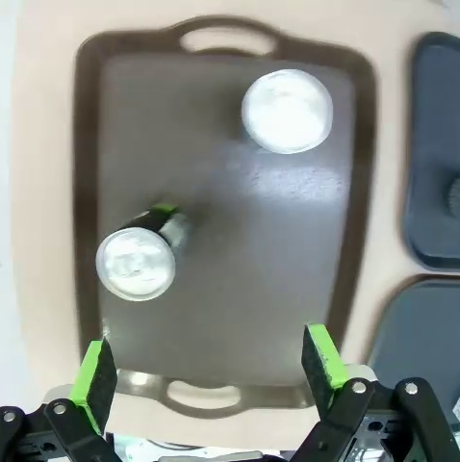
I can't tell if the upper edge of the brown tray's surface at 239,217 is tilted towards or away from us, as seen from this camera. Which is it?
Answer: towards
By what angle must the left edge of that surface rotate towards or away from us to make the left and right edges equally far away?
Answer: turn it away from us by 3 degrees
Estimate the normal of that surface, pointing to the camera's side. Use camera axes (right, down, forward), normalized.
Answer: [0.03, 0.24, -0.97]
